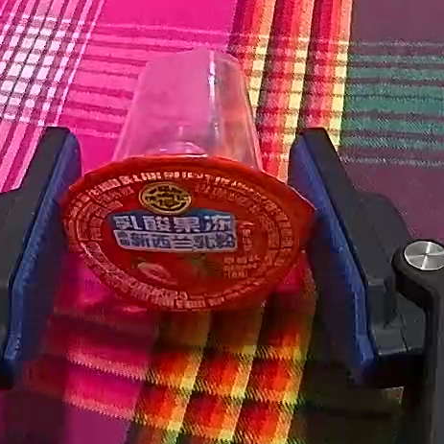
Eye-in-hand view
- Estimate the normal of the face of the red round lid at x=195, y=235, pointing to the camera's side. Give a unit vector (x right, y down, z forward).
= x=-0.04, y=0.66, z=-0.75
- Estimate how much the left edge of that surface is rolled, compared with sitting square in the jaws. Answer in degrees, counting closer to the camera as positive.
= -6
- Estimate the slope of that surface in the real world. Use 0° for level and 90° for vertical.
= 60°
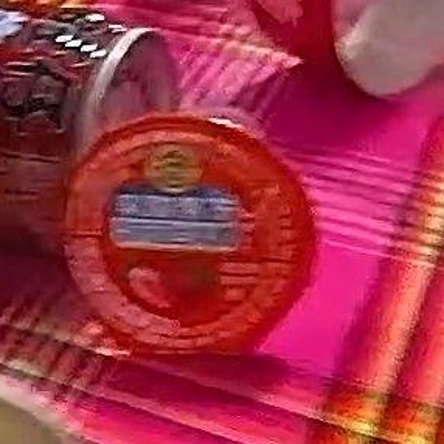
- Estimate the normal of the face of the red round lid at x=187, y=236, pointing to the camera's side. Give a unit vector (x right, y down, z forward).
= x=-0.10, y=0.29, z=-0.95
